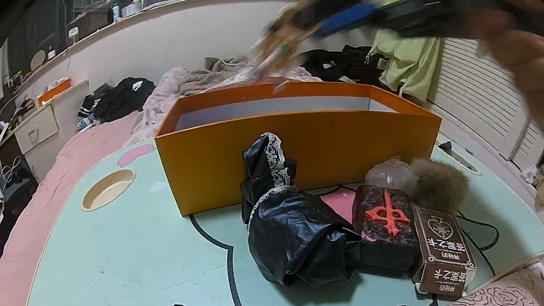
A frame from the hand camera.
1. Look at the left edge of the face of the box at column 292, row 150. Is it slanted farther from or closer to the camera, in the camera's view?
Closer.
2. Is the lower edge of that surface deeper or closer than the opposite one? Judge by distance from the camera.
Deeper.
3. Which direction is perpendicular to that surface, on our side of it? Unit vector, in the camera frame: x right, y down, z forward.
x=0.23, y=0.43, z=-0.88
